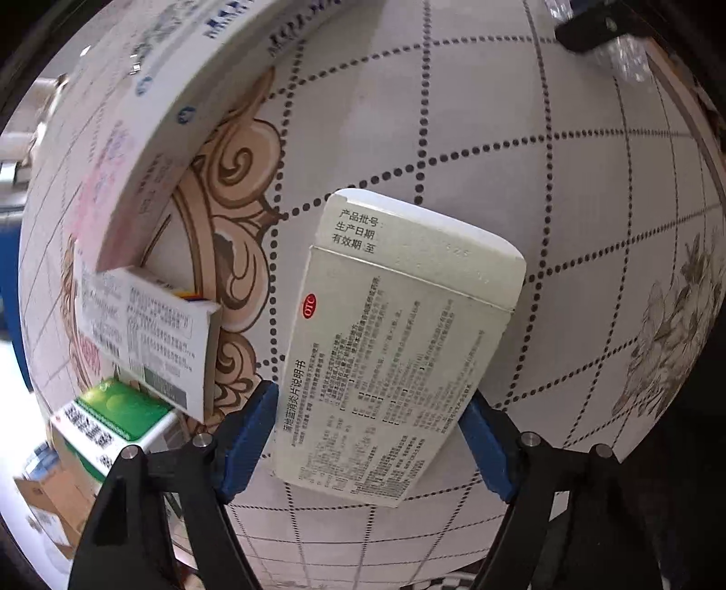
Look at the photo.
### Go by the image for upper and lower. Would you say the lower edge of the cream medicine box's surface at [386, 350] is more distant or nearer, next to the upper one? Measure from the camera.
more distant

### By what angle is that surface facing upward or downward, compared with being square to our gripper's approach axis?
2° down

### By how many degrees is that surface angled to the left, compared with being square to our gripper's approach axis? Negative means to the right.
5

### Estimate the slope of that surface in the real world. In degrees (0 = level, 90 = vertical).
4°

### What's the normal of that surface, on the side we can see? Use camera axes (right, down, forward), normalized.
x=-0.08, y=0.25, z=-0.96

